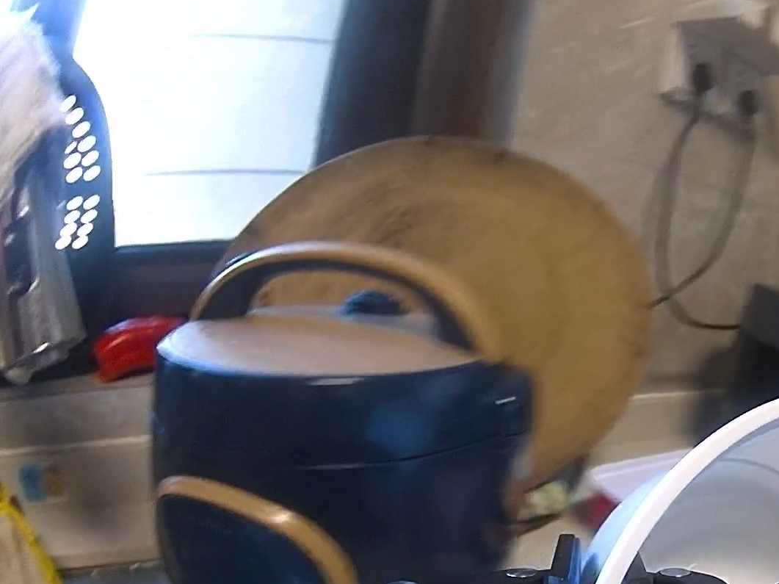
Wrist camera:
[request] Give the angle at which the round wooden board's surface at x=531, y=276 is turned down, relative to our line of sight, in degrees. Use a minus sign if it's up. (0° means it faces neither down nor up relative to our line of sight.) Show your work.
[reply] Normal (right, down, forward): [0.04, -0.21, -0.98]
Result: -14
